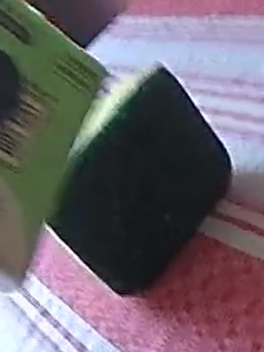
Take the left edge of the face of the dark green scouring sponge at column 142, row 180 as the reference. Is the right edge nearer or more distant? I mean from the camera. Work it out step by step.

Normal (right, down, forward): x=0.30, y=0.14, z=-0.94
Result: more distant

